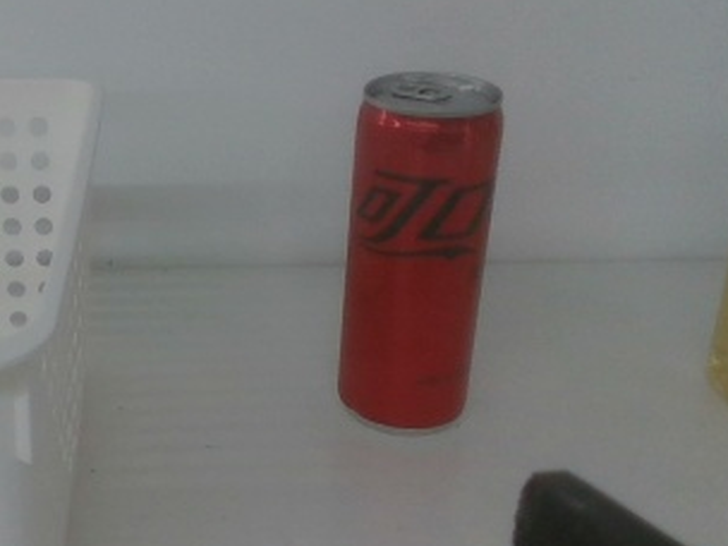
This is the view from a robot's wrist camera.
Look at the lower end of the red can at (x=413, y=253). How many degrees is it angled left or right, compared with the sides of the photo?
left by 5 degrees
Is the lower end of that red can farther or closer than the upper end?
farther
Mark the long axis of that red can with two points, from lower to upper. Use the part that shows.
(x=398, y=429) and (x=430, y=73)
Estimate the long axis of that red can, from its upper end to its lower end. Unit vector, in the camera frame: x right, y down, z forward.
x=-0.05, y=0.87, z=0.49
